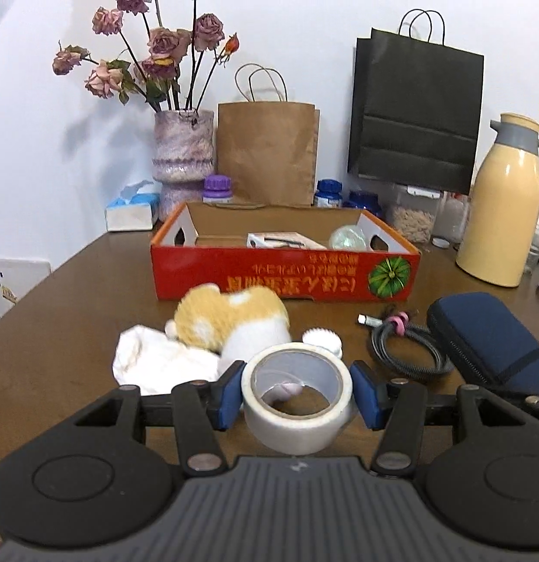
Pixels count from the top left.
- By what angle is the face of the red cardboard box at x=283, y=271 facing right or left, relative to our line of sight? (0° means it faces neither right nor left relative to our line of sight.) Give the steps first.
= Normal (right, down, forward): x=0.07, y=0.49, z=-0.87
Result: 7° right
